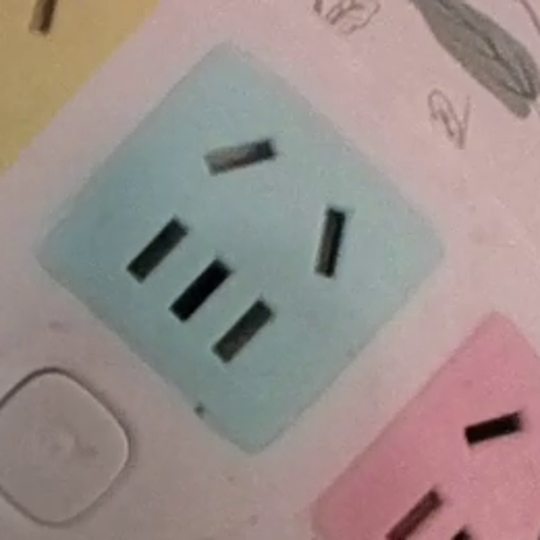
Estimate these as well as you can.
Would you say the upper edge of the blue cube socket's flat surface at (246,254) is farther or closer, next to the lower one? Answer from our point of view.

farther

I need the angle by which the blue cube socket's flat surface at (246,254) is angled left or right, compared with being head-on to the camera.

8 degrees right

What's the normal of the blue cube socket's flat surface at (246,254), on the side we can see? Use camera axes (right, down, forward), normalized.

[0.17, -0.12, -0.98]

